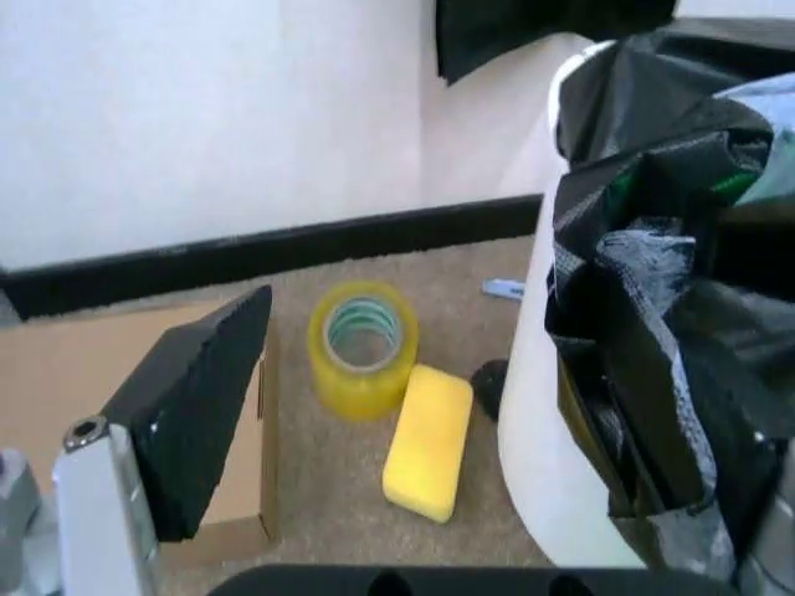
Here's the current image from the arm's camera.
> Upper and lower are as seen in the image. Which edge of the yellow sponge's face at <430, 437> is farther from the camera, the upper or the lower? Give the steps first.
Normal (right, down, forward): x=0.09, y=-0.68, z=-0.73
Result: the upper edge
